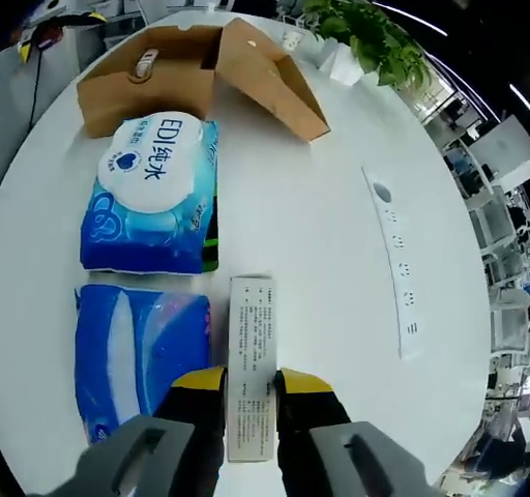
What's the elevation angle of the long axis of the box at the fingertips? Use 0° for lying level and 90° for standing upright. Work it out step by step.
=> Ends: upper (255,277); lower (247,462)
Axis, lower to upper (right, down, forward): x=0.02, y=-0.89, z=0.46
Up: x=0.32, y=-0.34, z=-0.89
Result: 6 deg
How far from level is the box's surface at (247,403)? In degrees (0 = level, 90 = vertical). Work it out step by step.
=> Normal (right, down, forward): x=0.22, y=-0.50, z=-0.84
Up: x=0.32, y=-0.34, z=-0.89
Result: 11 deg
